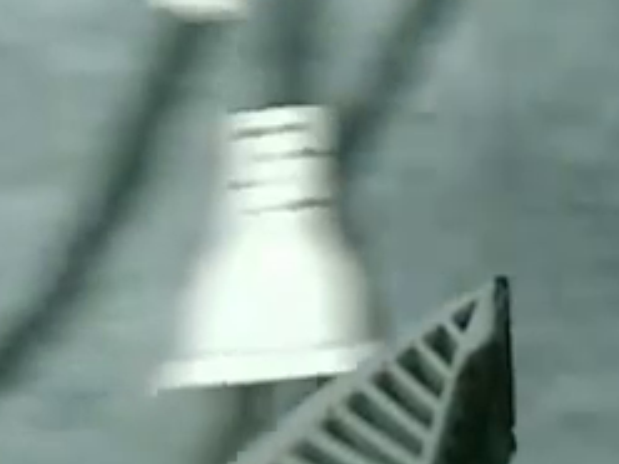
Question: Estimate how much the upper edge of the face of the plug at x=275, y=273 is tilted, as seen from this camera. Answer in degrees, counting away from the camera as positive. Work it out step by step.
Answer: Normal (right, down, forward): (-0.07, 0.04, -1.00)
Result: -4

